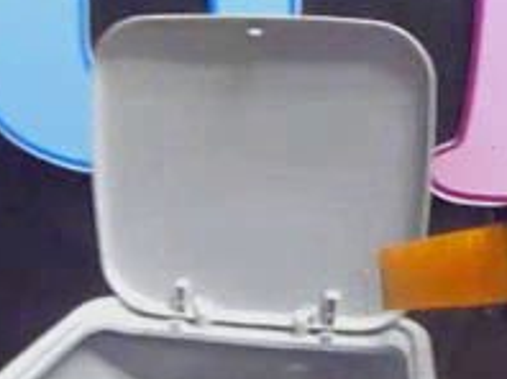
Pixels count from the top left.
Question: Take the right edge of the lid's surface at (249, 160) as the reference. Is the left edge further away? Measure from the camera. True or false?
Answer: true

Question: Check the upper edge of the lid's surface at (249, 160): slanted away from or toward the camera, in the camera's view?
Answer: toward the camera

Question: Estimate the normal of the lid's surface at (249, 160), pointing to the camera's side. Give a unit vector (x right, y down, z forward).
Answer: x=-0.20, y=0.34, z=-0.92

